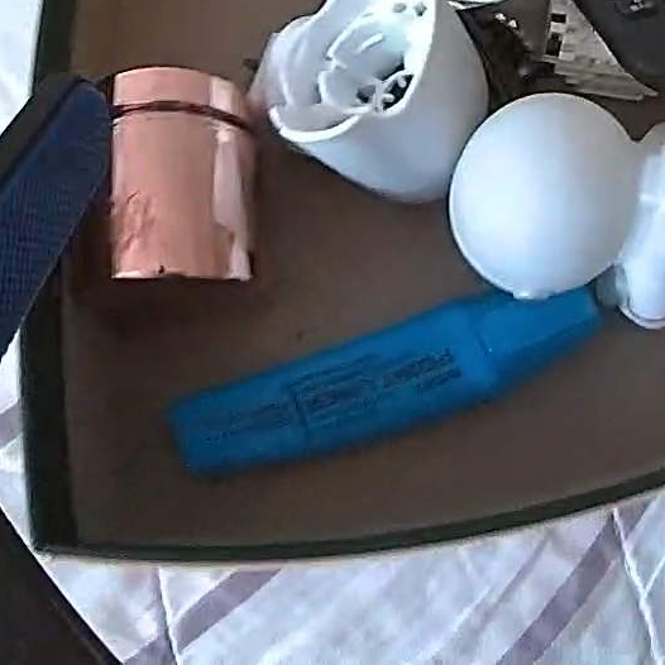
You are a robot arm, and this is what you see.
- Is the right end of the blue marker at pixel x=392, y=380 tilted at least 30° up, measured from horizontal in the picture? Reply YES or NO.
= NO
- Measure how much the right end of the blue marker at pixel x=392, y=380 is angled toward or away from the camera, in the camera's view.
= toward by 2°
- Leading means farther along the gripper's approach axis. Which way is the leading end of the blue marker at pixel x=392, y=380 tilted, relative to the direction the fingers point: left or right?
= right
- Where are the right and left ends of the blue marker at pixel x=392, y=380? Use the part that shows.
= x=602, y=292 and x=174, y=442
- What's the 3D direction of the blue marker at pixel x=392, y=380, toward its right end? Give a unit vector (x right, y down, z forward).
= (0.94, -0.34, -0.07)
